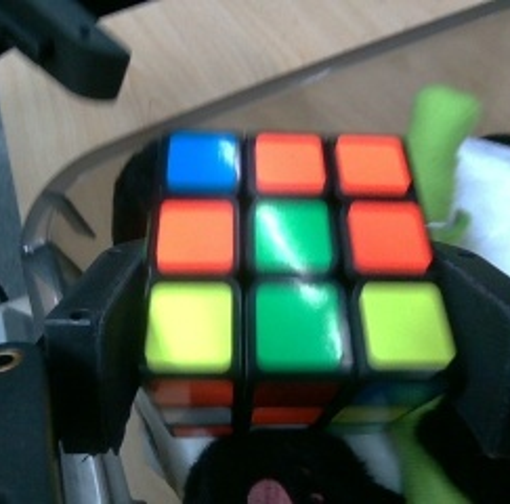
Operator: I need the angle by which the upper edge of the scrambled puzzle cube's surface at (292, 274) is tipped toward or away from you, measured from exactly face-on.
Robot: Away by 30 degrees
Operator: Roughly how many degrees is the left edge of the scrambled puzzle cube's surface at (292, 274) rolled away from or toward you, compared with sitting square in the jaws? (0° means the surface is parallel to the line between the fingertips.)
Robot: Toward by 2 degrees
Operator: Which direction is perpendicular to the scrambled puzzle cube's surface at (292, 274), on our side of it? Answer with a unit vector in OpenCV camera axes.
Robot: x=0.07, y=-0.53, z=-0.84
